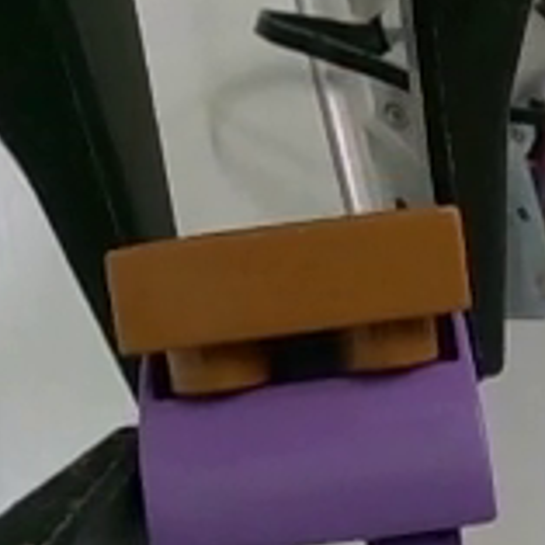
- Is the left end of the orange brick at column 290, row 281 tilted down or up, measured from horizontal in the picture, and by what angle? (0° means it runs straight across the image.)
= 8 deg down.
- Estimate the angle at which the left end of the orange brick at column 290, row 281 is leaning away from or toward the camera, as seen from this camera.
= 3 deg away.
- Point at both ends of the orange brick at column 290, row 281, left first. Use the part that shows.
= column 111, row 306 and column 465, row 257
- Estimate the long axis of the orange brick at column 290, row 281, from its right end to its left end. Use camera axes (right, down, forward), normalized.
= [-0.99, 0.14, 0.06]
